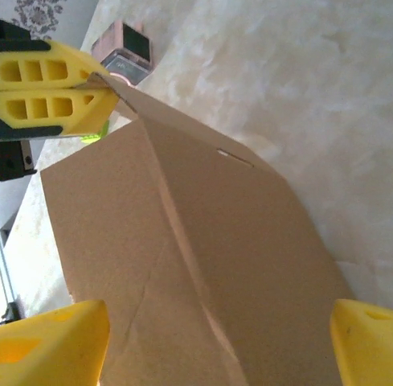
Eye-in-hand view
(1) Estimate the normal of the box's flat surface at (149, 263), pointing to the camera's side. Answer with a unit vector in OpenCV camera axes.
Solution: x=-0.34, y=-0.25, z=-0.91
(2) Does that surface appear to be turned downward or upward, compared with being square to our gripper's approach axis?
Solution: up
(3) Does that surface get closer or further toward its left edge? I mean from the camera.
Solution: further
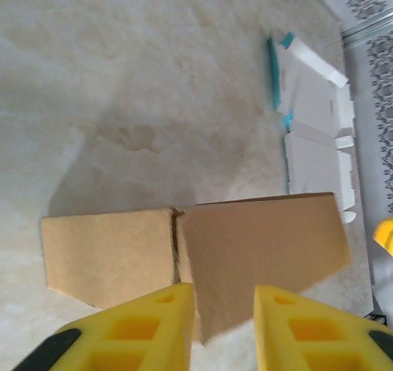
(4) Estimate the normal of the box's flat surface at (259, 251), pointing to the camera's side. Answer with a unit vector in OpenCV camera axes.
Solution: x=0.65, y=-0.24, z=-0.72
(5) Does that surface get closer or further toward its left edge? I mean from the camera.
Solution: closer
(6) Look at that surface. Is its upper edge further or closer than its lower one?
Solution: further
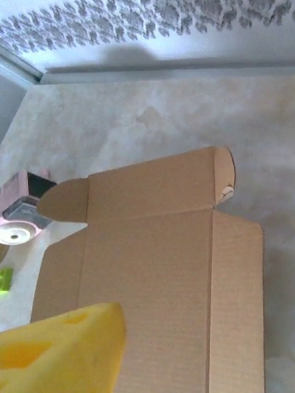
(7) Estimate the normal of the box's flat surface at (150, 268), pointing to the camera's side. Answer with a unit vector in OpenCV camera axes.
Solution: x=-0.65, y=-0.26, z=-0.71
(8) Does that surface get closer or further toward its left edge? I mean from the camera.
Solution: further
